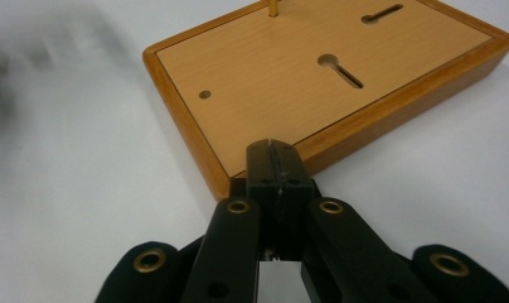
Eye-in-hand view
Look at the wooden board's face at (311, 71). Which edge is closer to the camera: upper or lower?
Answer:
lower
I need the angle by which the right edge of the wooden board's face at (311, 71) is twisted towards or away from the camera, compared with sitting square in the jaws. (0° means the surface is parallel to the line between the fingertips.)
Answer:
7 degrees towards
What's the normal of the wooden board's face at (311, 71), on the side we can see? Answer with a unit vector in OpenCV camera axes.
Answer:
[-0.07, -0.55, -0.83]
